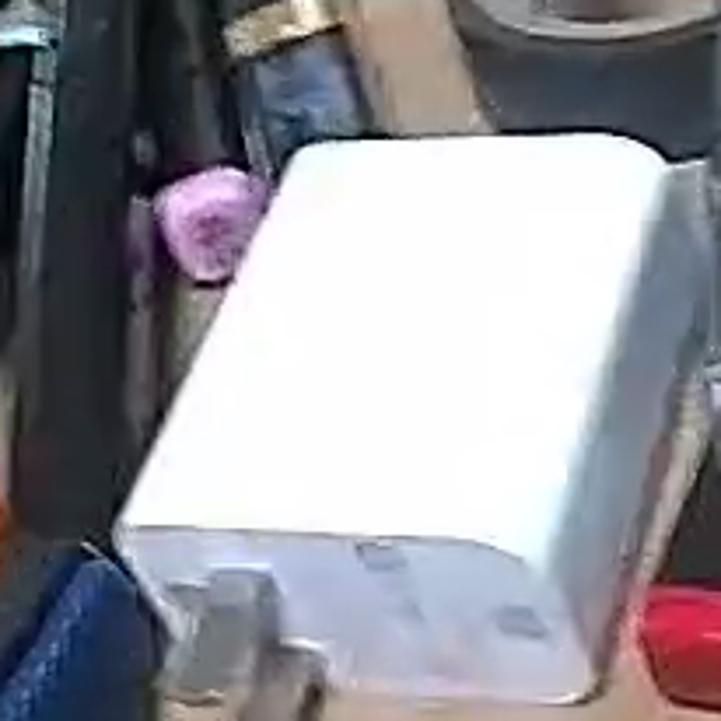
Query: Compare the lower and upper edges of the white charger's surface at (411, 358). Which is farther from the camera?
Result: upper
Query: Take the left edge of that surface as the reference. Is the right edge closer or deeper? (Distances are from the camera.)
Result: closer
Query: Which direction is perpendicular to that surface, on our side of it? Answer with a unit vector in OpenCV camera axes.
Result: [-0.27, -0.67, -0.69]
